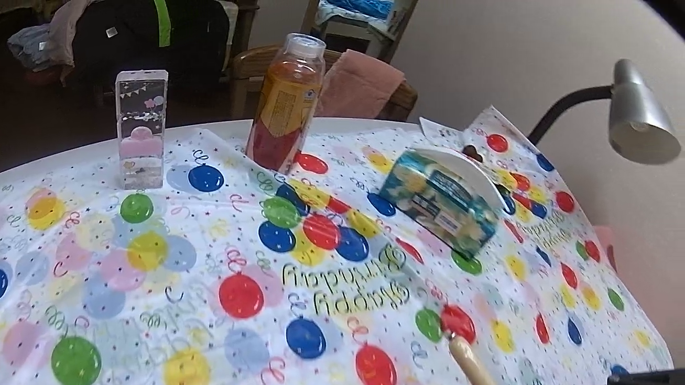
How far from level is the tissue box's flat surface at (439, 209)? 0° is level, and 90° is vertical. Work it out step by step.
Normal (right, down, forward): x=-0.44, y=0.43, z=-0.79
Up: x=0.34, y=-0.73, z=-0.58
Result: 90 degrees
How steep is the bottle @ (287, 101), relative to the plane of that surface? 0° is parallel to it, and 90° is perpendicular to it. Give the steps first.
Ends: lower (267, 168); upper (308, 35)
Axis, upper to lower (right, down, forward): x=-0.36, y=0.80, z=0.47
Other normal: x=-0.44, y=0.43, z=-0.79
Result: 8 degrees
